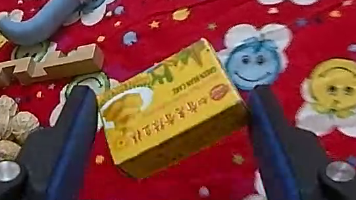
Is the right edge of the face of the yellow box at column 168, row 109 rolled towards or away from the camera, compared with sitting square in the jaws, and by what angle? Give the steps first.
Normal (right, down, forward): (-0.34, -0.51, -0.79)
Line between the fingertips: (1.00, 0.00, 0.02)
Result: Towards the camera by 21°.

